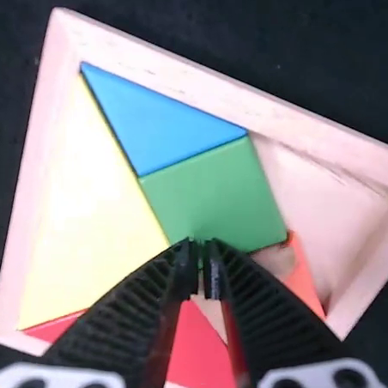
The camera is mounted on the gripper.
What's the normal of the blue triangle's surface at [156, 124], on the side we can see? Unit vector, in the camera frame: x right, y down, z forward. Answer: x=-0.11, y=0.35, z=-0.93
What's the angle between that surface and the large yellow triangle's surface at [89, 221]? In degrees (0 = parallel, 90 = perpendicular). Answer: 1 degree
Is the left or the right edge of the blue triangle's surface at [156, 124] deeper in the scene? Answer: the left edge
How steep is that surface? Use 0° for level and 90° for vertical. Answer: 1 degree
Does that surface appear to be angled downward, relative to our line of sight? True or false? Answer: true
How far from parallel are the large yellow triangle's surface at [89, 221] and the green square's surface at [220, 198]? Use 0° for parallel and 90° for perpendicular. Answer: 3 degrees
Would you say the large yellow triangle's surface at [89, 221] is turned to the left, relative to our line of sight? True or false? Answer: true
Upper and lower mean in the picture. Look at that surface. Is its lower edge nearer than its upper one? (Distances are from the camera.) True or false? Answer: false
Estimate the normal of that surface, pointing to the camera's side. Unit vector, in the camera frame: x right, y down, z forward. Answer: x=-0.10, y=0.34, z=-0.94
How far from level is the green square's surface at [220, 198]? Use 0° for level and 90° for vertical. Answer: 1 degree
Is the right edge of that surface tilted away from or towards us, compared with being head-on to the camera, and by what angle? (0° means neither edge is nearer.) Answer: towards us by 2 degrees
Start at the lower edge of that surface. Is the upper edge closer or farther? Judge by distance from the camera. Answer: closer
